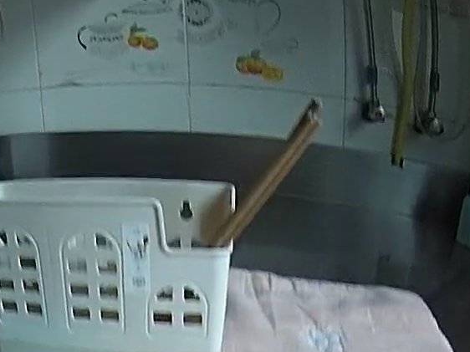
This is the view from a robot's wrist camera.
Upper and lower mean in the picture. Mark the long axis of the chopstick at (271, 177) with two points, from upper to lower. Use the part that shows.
(324, 104) and (216, 251)
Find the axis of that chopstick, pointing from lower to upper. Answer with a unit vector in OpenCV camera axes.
(0.51, -0.74, -0.44)
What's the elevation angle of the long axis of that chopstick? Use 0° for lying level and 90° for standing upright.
57°
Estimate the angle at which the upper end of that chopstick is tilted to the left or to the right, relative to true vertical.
30° right
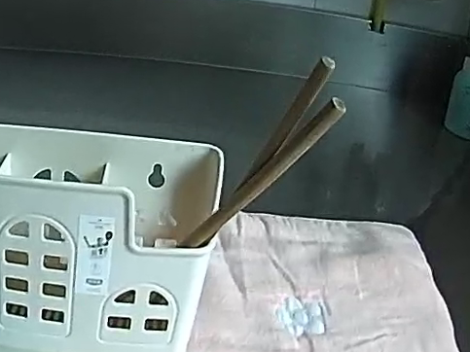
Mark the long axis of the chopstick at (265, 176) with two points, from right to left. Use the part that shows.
(342, 101) and (185, 249)
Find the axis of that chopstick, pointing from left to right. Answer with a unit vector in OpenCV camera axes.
(0.56, -0.53, -0.64)
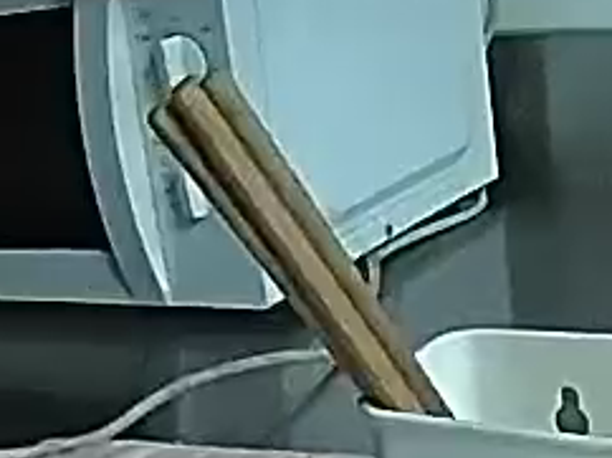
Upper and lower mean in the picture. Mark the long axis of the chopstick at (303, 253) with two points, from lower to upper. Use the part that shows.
(427, 425) and (180, 82)
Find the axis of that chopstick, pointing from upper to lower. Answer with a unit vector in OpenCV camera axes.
(0.57, 0.79, 0.20)
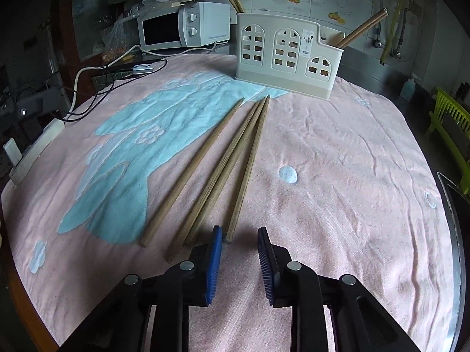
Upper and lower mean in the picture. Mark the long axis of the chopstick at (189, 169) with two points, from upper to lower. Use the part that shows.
(243, 98) and (142, 245)
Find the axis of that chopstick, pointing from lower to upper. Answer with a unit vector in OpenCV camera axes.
(0.35, -0.71, 0.61)
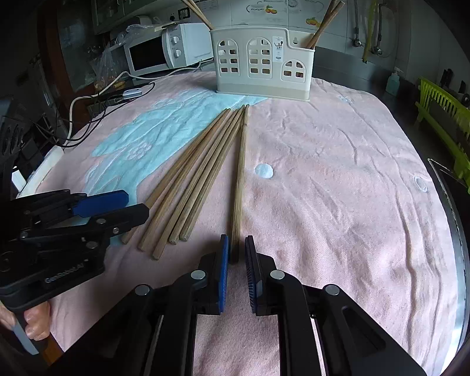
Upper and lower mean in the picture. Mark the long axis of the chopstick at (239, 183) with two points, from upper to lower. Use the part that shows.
(245, 104) and (232, 263)
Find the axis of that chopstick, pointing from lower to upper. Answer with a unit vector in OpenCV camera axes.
(0.08, -0.76, 0.65)
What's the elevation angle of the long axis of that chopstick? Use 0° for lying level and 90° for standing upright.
0°
